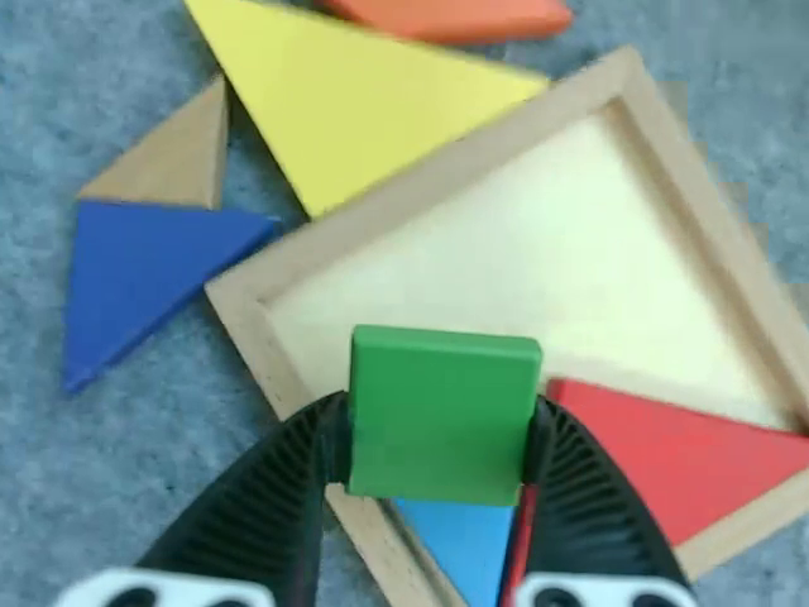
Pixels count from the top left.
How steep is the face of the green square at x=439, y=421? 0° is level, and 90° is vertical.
15°
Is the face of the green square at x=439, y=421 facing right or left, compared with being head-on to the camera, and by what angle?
left by 1°
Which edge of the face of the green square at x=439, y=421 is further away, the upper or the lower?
lower
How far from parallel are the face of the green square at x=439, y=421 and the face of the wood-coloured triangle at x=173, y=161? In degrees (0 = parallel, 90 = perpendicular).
17°
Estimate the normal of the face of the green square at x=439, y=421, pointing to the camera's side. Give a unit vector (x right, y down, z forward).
(-0.07, 0.22, -0.97)
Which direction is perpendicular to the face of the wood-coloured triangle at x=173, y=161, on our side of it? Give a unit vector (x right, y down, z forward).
(0.03, -0.06, -1.00)
